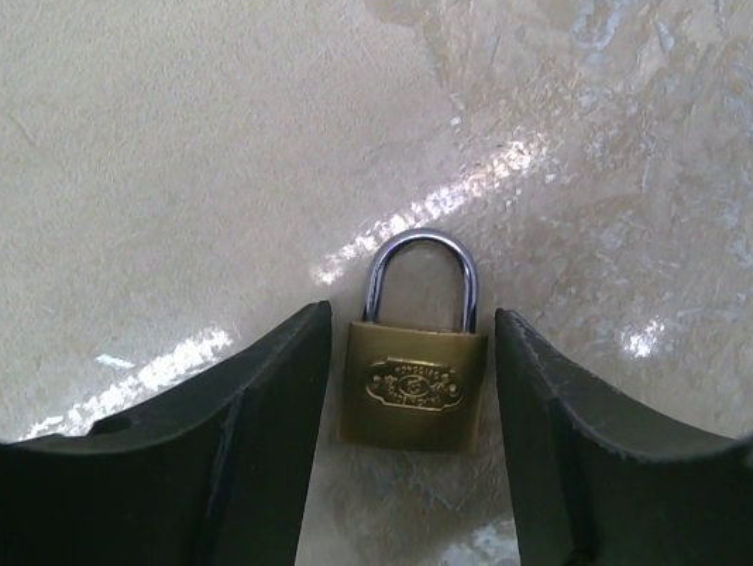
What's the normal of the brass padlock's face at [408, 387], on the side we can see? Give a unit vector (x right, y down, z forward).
x=-0.05, y=0.09, z=-0.99

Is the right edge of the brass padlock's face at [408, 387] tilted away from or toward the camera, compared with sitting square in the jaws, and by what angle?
3 deg away from the camera

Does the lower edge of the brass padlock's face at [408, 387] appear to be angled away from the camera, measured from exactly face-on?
yes

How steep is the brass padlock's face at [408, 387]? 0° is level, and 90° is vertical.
4 deg

